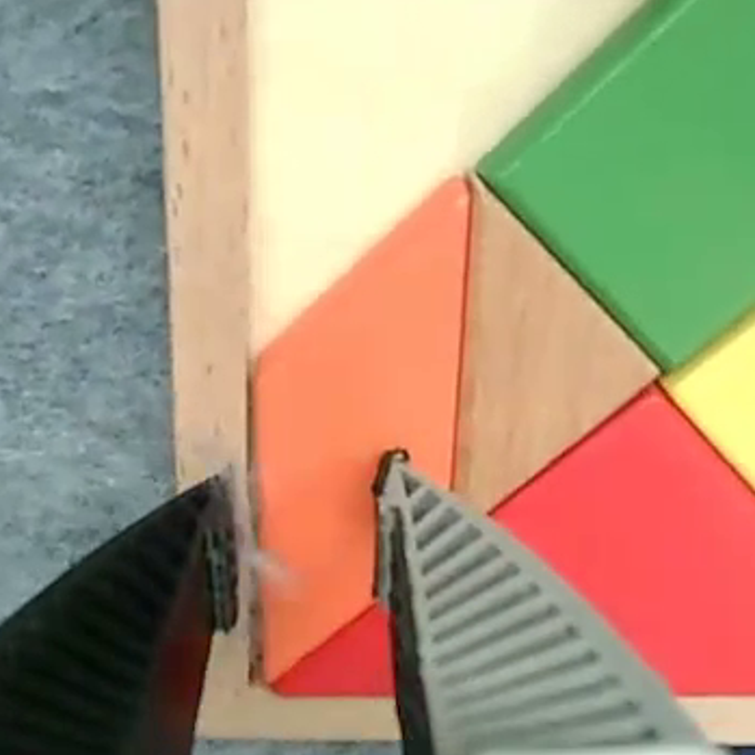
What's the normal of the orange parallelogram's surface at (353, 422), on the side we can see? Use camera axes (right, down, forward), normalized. x=0.03, y=0.38, z=-0.92
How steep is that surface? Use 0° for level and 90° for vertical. 2°
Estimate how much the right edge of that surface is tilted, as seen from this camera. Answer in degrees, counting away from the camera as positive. 0
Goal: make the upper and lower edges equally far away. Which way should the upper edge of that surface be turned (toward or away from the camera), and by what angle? turn it 25° away from the camera
